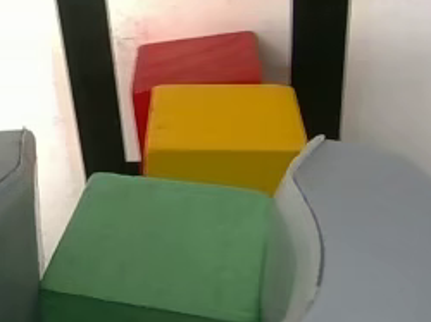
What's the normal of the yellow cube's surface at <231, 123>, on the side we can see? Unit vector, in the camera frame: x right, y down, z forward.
(0.03, -0.85, -0.53)

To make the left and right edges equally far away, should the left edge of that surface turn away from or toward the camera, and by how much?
turn it away from the camera by 4°

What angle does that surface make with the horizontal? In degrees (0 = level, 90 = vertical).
90°

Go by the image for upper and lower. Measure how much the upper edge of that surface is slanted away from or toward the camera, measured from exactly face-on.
away from the camera by 61°

